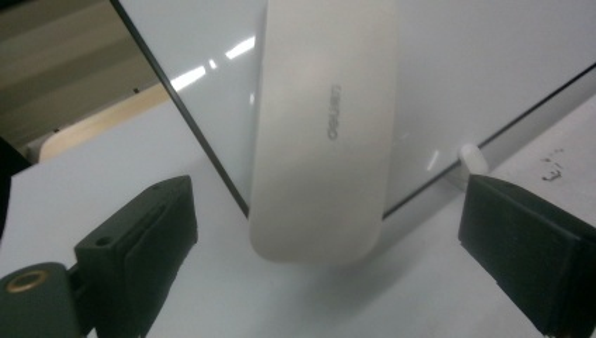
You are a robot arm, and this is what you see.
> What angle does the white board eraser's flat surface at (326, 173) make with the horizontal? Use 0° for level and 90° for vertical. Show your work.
Normal (right, down, forward): (0.14, 0.12, -0.98)
Up: (-0.21, -0.62, -0.76)
Result: 50 deg
